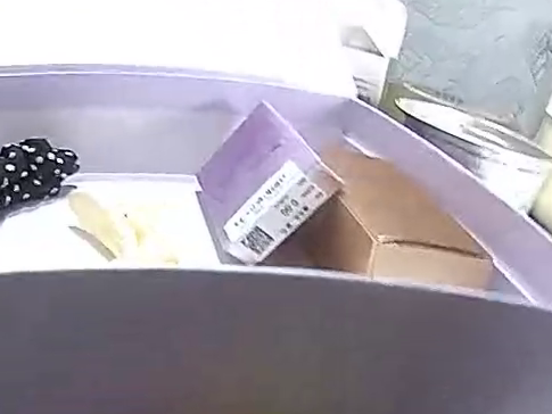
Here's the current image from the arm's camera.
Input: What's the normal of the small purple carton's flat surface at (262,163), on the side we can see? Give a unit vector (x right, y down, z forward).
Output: x=-0.69, y=-0.59, z=-0.42
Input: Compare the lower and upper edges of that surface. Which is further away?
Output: upper
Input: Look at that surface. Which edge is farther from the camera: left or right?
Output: left
